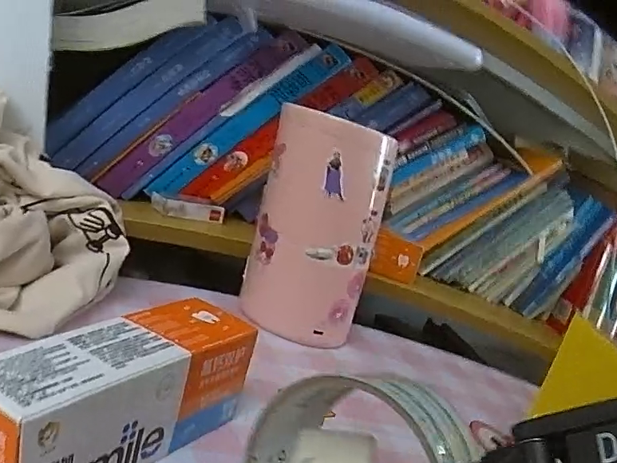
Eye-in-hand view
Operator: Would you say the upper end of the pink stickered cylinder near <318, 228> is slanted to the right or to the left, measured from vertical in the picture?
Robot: To the right.
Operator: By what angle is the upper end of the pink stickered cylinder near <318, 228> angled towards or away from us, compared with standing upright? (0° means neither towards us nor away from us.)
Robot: 1 degree away from us.
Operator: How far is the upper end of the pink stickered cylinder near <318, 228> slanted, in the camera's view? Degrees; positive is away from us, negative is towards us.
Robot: -10
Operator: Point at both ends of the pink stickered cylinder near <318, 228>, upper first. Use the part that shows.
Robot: <340, 118> and <289, 339>
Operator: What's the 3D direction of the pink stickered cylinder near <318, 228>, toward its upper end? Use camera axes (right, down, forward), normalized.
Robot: [0.27, -0.95, -0.18]
